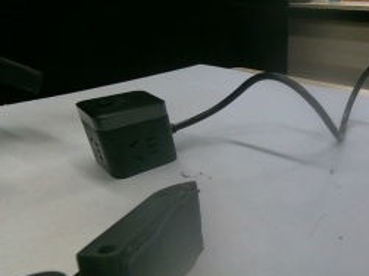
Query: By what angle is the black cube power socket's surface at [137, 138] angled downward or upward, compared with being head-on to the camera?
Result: 17 deg downward.
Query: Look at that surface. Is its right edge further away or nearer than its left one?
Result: Further away.
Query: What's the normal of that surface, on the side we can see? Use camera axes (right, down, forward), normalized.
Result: x=0.41, y=0.27, z=-0.87
